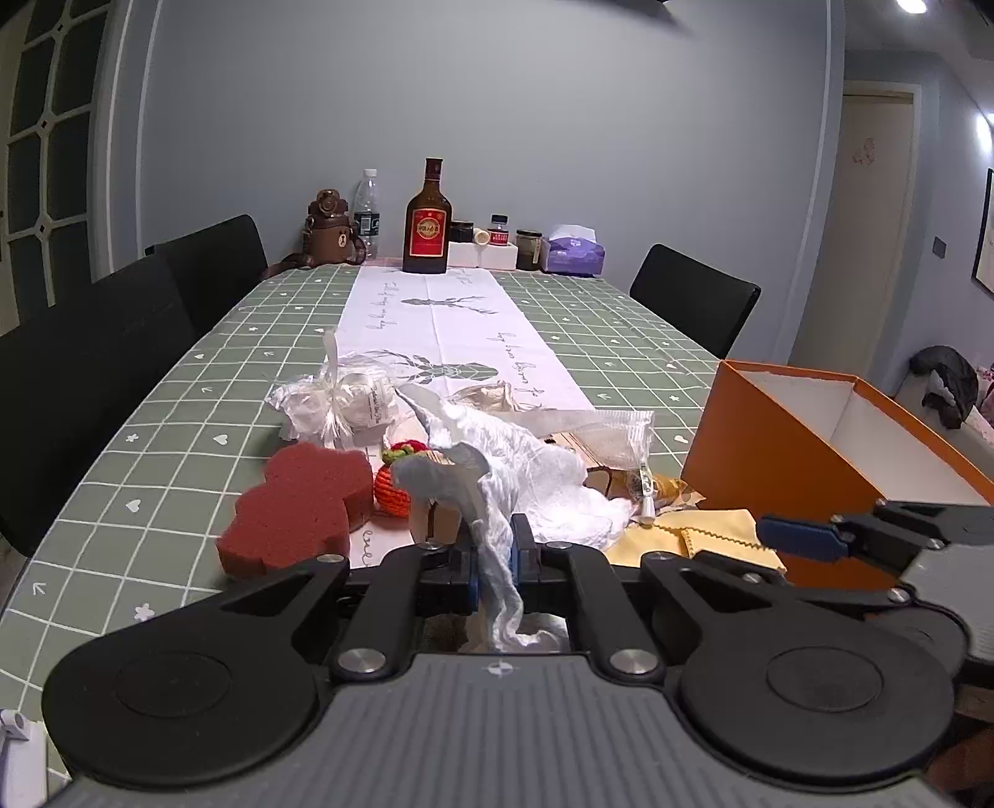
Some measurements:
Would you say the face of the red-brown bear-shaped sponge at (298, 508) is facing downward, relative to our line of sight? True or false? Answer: False.
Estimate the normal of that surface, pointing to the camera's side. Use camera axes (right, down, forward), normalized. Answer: (0.13, -0.87, -0.47)
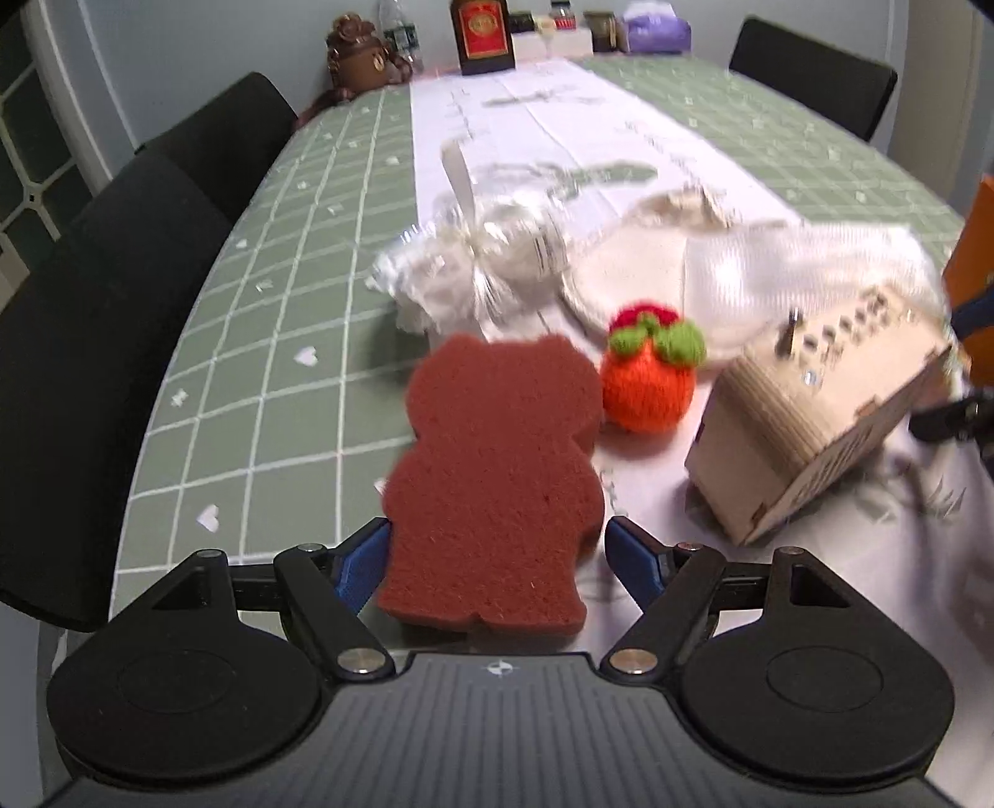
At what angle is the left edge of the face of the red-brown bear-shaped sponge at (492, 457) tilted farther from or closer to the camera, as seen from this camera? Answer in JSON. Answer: {"direction": "farther", "degrees": 4}
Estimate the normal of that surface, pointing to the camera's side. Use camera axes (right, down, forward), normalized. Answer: (-0.05, -0.65, -0.76)
